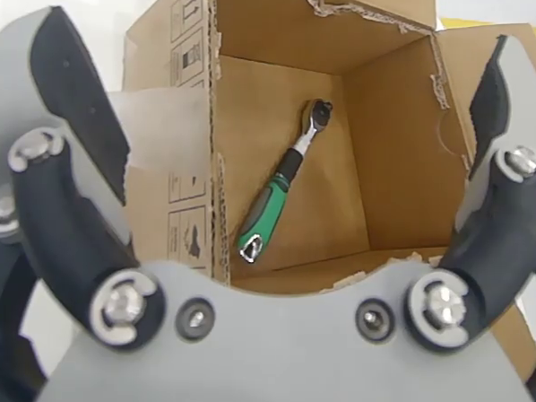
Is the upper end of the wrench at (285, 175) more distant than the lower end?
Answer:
Yes
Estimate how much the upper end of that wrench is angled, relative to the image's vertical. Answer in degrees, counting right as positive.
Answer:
28
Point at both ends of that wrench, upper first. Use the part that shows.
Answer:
(326, 99) and (240, 258)
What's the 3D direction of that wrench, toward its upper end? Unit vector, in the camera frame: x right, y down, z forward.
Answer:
x=0.45, y=-0.77, z=0.46
